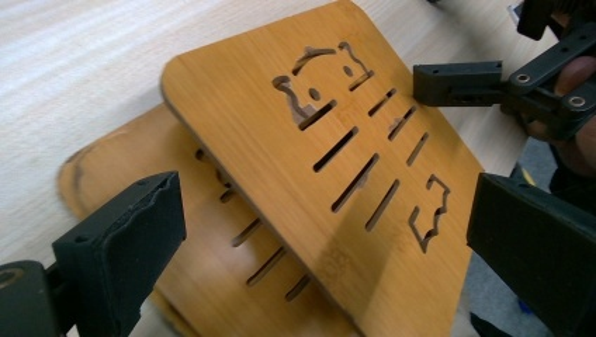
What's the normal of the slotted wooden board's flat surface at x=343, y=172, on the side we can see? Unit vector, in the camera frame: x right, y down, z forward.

x=0.52, y=-0.36, z=-0.77

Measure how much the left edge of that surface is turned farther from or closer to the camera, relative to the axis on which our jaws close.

31° closer to the camera

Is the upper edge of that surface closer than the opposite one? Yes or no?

no

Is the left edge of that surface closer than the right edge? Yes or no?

yes

